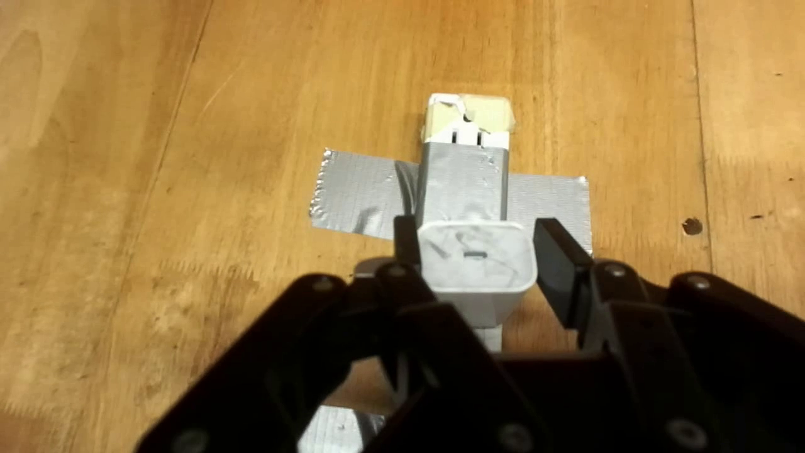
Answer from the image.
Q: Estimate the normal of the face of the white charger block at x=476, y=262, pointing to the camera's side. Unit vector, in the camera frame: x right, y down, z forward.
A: (-0.07, -0.45, -0.89)
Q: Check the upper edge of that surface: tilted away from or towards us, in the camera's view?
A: away from us
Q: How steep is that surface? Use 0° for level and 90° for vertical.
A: 8 degrees
